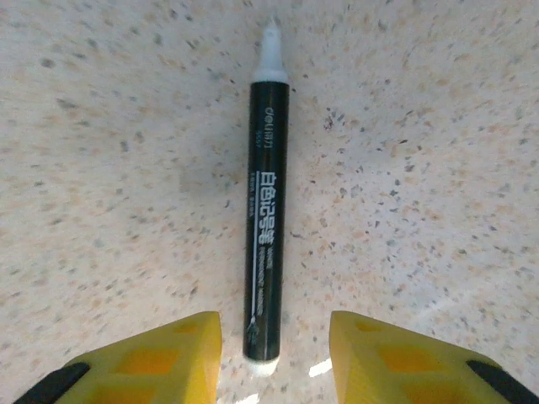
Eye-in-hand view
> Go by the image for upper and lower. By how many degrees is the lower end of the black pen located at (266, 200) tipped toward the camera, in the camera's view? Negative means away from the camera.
-6
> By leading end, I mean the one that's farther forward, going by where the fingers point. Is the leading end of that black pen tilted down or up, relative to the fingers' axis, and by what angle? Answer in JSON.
{"direction": "up", "degrees": 69}
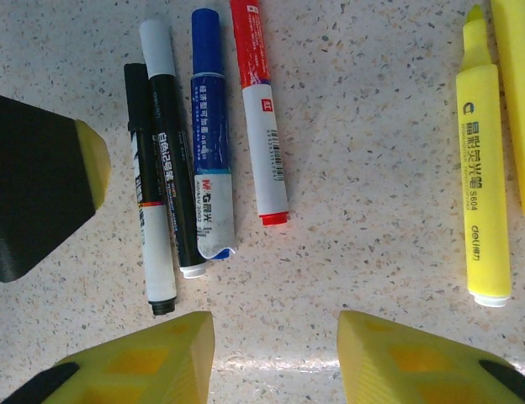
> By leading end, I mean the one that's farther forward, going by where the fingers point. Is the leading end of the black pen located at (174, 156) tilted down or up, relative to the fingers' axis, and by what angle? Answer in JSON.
{"direction": "up", "degrees": 64}
